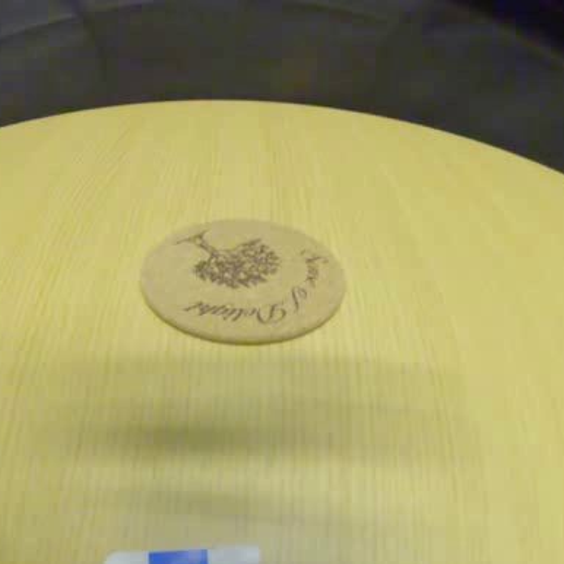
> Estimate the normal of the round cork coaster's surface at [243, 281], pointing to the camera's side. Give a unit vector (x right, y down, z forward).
(0.09, -0.70, -0.70)
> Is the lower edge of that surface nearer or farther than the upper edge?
Nearer.
